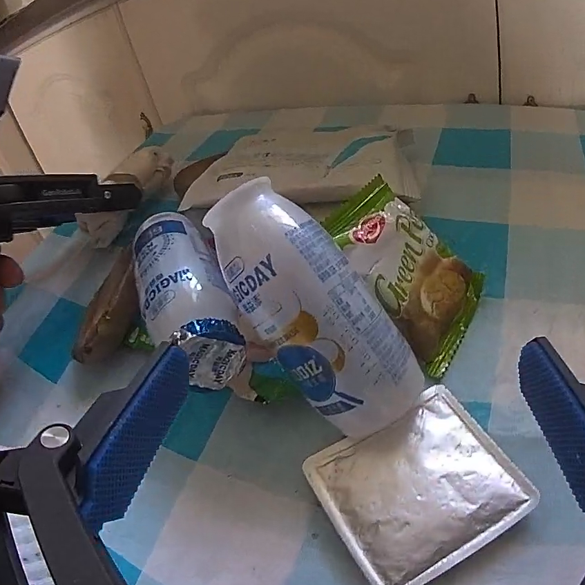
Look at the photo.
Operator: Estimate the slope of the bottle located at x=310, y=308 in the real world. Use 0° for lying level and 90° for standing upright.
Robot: 42°.
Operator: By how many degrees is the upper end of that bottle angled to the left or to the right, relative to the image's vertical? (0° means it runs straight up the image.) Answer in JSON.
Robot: {"direction": "left", "degrees": 35}
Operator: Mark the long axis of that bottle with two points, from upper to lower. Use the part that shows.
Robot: x=231, y=191 and x=393, y=421
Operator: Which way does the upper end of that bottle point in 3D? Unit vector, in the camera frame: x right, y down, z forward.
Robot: (-0.57, -0.82, 0.03)
